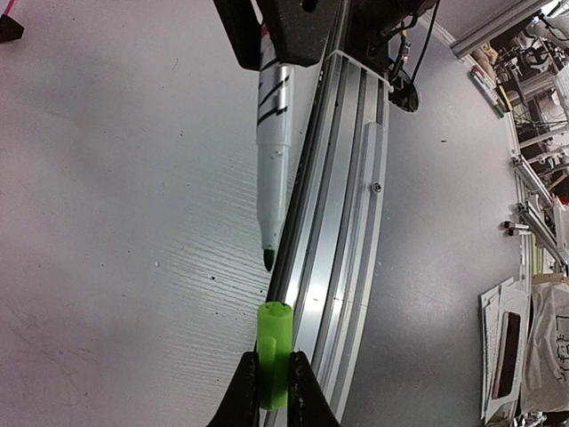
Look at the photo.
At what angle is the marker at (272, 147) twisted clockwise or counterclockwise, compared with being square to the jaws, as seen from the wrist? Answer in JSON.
{"direction": "CW", "degrees": 2}

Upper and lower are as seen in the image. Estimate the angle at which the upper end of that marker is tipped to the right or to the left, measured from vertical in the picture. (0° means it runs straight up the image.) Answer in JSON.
{"direction": "right", "degrees": 1}

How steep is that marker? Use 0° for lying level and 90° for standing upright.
24 deg

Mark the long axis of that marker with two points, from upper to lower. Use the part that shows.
(276, 23) and (270, 270)

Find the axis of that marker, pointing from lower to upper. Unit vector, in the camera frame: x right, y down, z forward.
(0.03, -0.98, -0.21)

